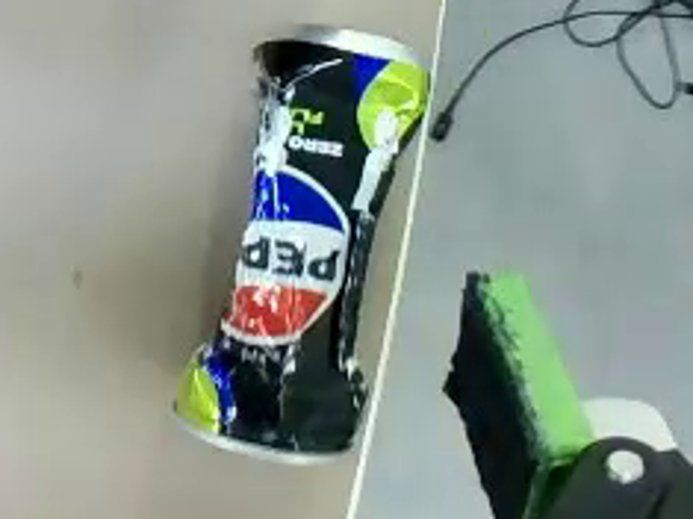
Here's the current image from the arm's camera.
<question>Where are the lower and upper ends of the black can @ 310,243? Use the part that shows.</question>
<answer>262,454 and 353,31</answer>
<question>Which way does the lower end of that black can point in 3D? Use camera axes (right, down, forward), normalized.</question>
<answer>x=-0.20, y=0.98, z=0.06</answer>
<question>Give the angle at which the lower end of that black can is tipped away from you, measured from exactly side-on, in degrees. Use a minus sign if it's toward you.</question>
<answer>3</answer>
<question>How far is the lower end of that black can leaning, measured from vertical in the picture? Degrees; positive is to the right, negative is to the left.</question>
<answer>-12</answer>
